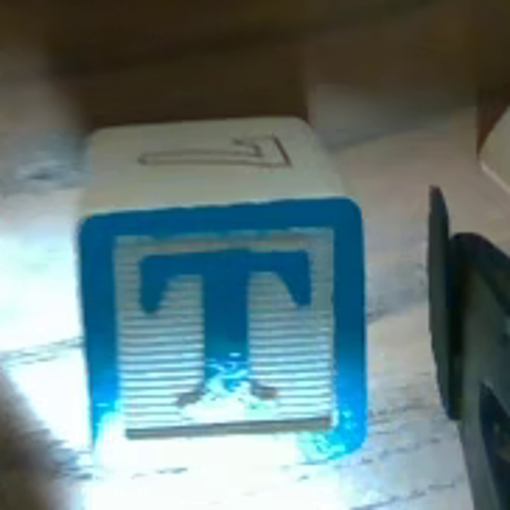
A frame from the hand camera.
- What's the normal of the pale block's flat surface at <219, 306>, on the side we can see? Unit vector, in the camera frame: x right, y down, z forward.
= [0.14, 0.40, -0.91]
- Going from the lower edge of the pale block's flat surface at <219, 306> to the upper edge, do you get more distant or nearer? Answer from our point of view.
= nearer
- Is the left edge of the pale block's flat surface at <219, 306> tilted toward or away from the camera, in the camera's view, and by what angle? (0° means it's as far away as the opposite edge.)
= toward the camera by 6°
